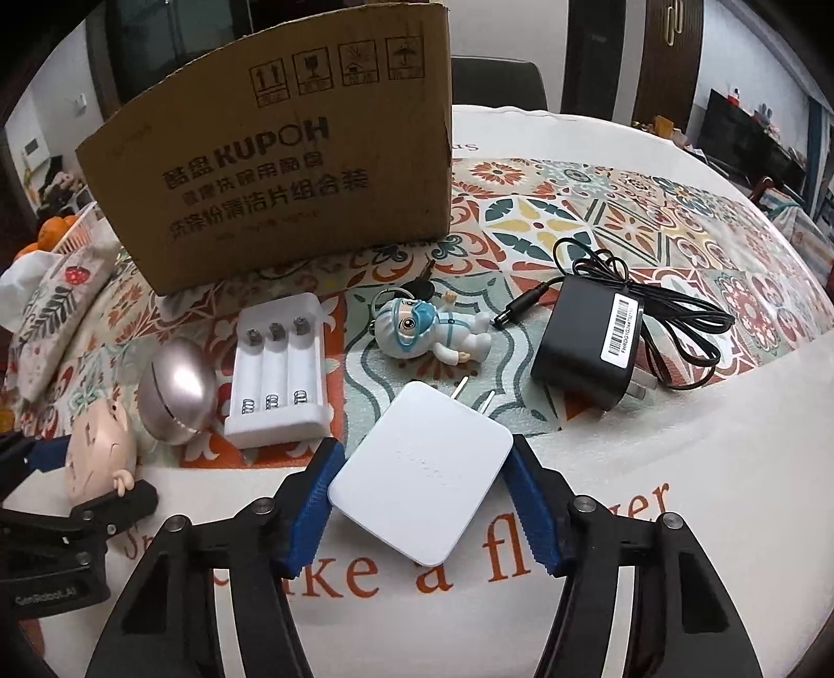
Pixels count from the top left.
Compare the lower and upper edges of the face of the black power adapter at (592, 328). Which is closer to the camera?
the lower edge
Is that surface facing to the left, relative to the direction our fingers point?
yes
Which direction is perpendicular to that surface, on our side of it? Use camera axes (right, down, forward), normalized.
(-0.23, -0.52, -0.82)
